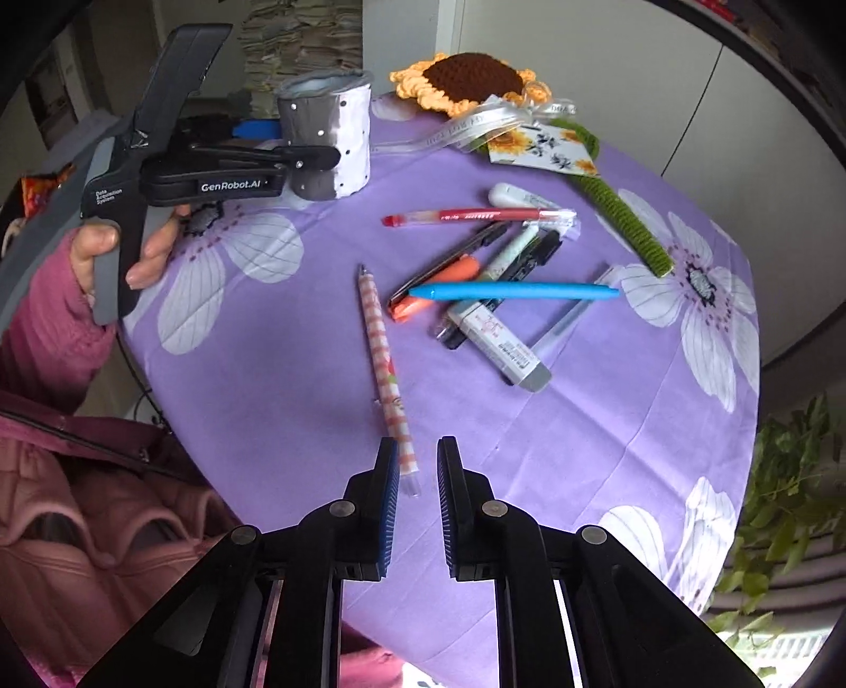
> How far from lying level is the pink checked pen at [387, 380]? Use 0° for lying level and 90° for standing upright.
0 degrees
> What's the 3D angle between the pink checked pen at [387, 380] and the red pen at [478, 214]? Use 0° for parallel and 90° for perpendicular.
77 degrees
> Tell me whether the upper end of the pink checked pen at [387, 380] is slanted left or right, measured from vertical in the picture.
left
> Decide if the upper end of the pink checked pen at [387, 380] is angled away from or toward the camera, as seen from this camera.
away
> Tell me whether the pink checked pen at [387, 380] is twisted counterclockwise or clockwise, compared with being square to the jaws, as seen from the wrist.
counterclockwise
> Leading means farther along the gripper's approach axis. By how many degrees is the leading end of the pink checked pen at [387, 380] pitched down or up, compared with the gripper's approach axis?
51 degrees up
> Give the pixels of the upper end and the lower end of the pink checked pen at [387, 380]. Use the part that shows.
[361, 265] and [416, 495]
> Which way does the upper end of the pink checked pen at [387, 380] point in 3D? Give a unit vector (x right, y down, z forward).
[-0.26, -0.86, 0.44]
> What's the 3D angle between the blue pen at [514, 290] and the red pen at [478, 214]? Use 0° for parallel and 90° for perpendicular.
10 degrees
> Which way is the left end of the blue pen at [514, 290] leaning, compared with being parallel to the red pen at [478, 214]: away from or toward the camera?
toward
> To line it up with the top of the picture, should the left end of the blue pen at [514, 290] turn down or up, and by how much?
0 degrees
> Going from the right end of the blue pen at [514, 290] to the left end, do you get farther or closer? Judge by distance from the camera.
closer
